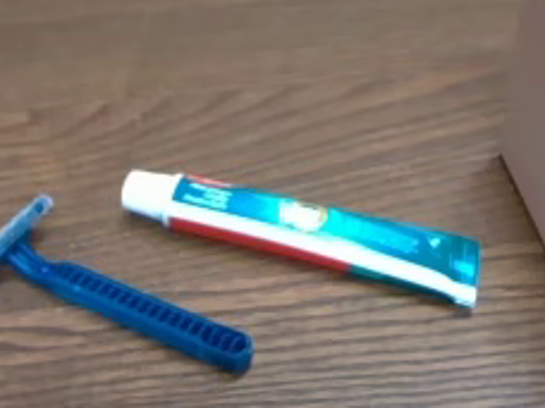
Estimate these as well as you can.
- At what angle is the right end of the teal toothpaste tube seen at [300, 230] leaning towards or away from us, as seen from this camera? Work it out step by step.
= Ends: right [481, 273]; left [122, 188]
Axis, left to right (right, down, forward): [0.96, 0.23, -0.17]
Result: 8 degrees towards us
